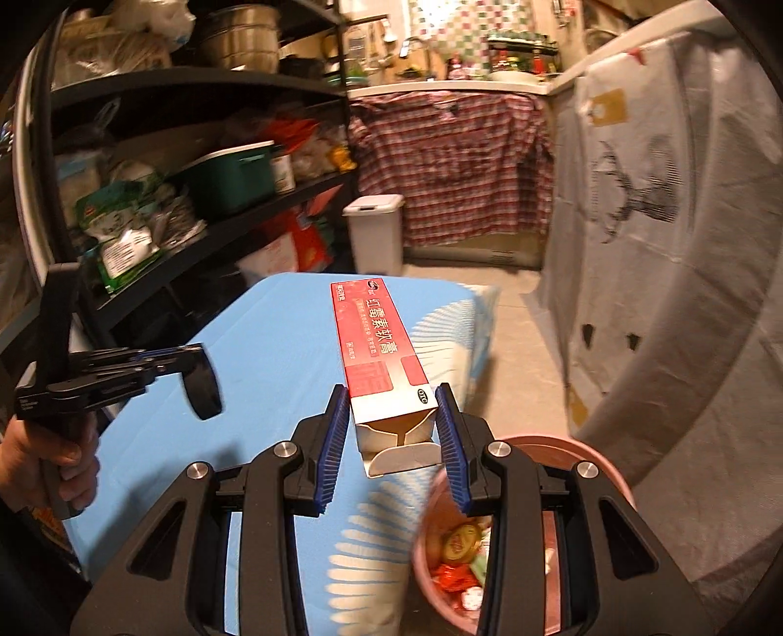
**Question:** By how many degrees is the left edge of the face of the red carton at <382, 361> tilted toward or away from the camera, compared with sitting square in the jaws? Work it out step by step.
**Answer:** Normal (right, down, forward): [-0.01, -0.79, -0.61]
Line between the fingertips: [1.00, 0.00, 0.00]
Result: 1 degree away

